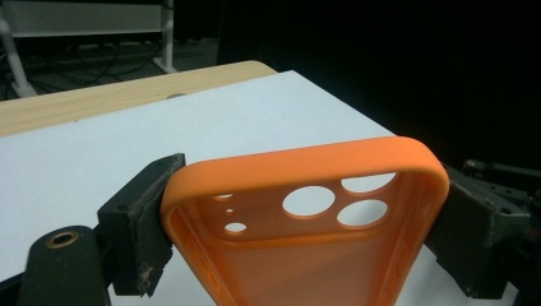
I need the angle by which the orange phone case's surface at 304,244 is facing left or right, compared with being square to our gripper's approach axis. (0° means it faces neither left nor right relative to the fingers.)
1° left

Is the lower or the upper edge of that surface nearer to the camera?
upper

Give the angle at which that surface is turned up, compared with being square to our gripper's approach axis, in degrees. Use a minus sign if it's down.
-21

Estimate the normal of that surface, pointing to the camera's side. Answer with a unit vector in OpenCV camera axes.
x=-0.01, y=0.63, z=-0.78

